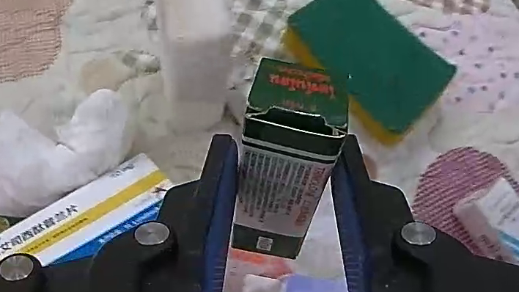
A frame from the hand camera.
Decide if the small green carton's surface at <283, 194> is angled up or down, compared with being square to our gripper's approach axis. Down
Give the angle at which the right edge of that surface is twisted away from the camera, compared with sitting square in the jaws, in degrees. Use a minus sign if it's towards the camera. -8
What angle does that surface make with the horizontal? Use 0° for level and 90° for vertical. 73 deg
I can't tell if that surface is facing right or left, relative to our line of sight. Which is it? Left
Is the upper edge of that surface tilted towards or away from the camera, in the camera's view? Towards
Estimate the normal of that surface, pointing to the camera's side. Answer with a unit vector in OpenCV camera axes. x=-0.17, y=0.74, z=-0.65
